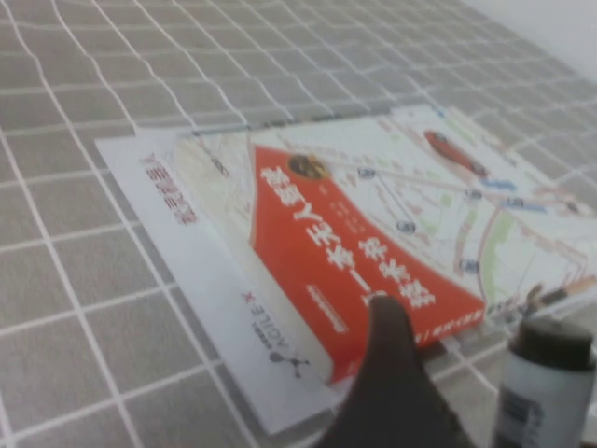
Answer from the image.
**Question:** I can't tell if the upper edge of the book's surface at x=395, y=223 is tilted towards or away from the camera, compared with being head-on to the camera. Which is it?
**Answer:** away

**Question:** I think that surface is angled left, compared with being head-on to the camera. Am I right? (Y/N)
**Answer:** N

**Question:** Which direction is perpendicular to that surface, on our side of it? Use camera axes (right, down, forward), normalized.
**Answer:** [0.24, -0.75, -0.61]

